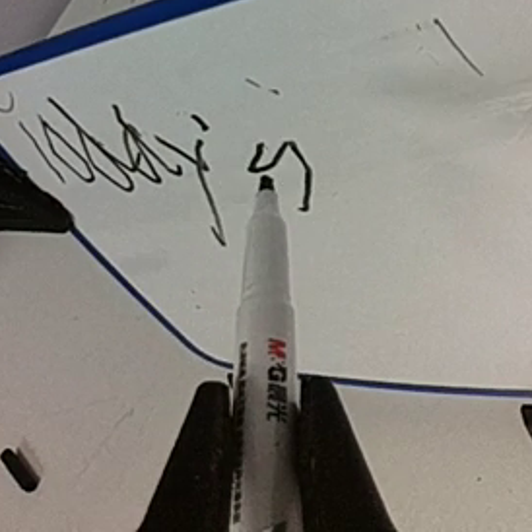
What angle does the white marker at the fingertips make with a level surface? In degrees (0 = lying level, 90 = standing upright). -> 19°
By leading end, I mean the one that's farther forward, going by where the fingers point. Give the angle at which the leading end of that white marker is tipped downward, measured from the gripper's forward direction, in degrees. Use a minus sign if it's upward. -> 2
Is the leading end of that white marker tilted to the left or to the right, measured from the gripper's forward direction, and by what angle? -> right by 1°
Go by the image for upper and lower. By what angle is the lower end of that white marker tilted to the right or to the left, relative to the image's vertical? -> left by 1°
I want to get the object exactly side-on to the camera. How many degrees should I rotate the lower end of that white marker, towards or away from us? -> turn it away from us by 45°
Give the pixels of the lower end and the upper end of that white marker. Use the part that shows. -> (263, 531) and (269, 177)
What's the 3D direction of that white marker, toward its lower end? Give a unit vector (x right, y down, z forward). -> (-0.01, 0.66, -0.75)
